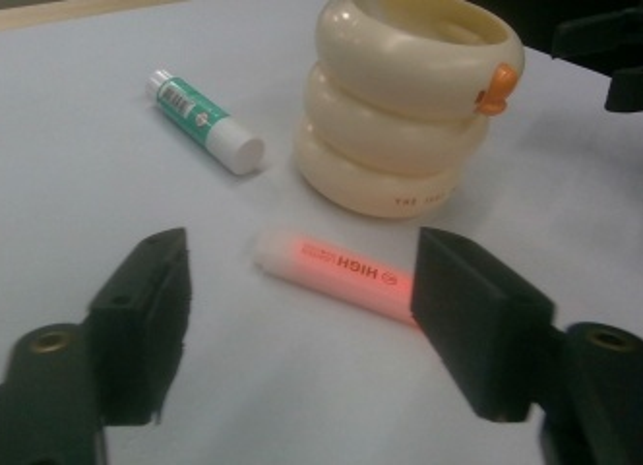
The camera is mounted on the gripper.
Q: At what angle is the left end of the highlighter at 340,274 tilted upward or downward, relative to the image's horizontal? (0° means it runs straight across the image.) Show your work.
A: Ends: left 261,244; right 425,306
Result: 21 degrees up
